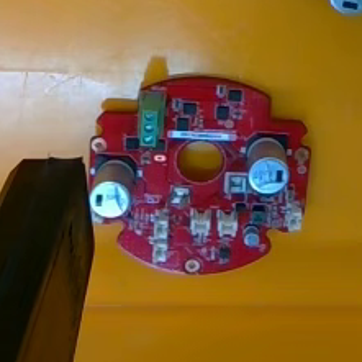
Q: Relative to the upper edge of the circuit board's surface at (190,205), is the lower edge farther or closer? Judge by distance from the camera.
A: Farther
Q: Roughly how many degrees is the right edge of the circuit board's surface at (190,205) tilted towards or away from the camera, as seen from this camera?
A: Towards by 2 deg
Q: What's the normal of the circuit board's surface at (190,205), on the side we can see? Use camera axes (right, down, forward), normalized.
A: x=-0.05, y=0.55, z=-0.83
